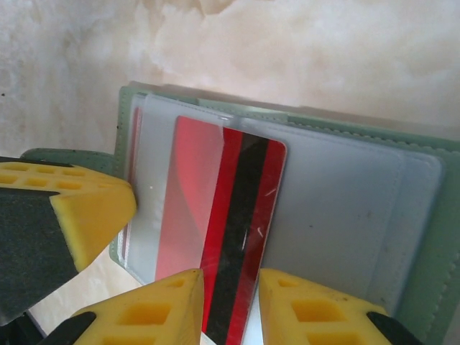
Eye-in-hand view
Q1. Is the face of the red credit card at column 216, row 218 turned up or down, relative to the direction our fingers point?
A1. Up.

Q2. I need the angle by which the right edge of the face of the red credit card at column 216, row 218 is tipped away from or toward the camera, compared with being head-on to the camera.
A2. Toward the camera by 42°.

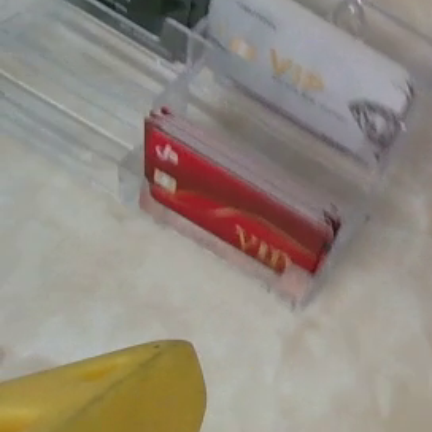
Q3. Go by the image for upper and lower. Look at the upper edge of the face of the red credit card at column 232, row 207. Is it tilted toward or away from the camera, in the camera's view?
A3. Toward the camera.

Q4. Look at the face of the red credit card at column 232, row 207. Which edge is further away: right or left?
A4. The left edge.

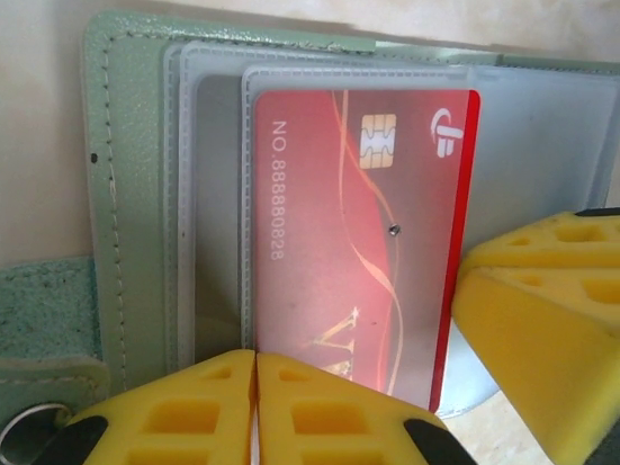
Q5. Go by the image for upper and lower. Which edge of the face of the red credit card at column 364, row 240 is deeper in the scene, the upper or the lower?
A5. The lower edge.

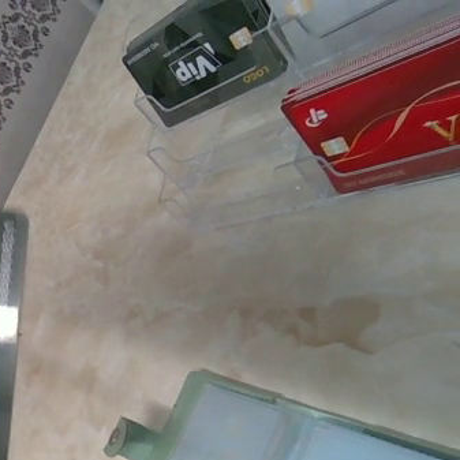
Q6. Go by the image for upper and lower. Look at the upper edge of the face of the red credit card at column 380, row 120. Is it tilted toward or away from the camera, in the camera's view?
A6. Toward the camera.

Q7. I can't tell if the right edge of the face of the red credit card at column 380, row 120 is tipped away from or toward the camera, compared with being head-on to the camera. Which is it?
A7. Toward the camera.

